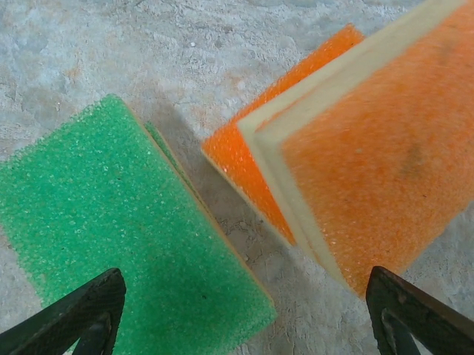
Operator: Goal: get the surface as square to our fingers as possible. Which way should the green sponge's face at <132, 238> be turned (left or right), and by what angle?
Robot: turn it left by 2°
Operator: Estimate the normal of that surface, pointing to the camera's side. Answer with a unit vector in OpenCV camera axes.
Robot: x=0.00, y=-0.29, z=-0.96
